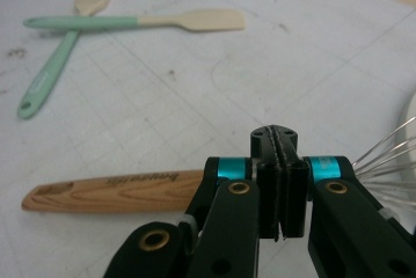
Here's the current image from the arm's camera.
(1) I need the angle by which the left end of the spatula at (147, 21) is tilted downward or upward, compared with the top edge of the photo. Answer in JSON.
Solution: {"direction": "down", "degrees": 1}
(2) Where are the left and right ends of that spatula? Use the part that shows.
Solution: (24, 23) and (243, 19)
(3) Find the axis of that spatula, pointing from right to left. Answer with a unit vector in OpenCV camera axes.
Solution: (-1.00, 0.08, 0.01)
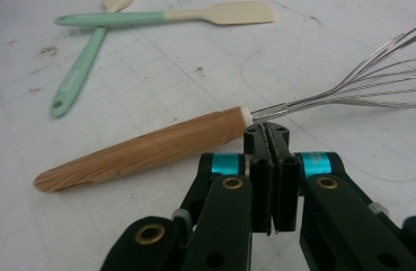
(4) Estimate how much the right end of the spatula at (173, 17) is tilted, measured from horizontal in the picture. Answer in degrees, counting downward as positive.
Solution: -1
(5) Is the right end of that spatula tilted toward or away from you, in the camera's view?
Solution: Toward
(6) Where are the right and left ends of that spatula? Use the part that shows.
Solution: (273, 15) and (54, 19)
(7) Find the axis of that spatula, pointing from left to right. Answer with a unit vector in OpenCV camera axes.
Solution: (1.00, -0.04, -0.09)
